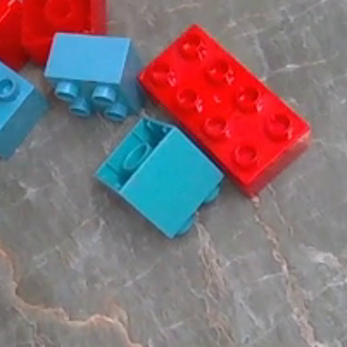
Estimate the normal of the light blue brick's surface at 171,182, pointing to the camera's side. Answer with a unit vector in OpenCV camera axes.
(0.32, 0.21, -0.92)
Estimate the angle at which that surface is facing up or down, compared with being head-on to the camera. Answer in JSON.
{"direction": "down", "degrees": 14}
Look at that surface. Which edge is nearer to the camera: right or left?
the left edge
